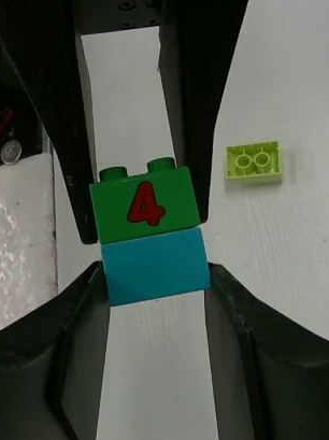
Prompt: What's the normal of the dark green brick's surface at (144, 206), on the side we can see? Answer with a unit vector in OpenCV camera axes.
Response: x=0.05, y=-0.10, z=-0.99

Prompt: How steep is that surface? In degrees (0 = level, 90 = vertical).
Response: 25 degrees

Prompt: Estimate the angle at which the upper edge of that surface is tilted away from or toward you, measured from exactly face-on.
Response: Away by 7 degrees

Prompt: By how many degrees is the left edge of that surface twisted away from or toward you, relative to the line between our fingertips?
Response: Toward by 3 degrees

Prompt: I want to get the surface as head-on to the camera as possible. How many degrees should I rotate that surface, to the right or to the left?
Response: 0 degrees

